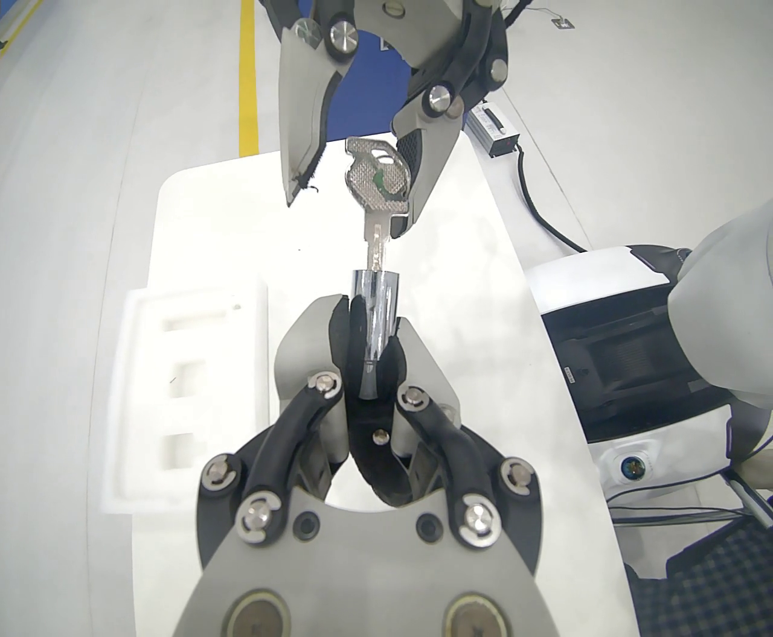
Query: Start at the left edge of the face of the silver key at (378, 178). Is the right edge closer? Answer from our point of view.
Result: no
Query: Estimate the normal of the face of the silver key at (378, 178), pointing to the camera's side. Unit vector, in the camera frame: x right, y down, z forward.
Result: (0.24, 0.01, -0.97)
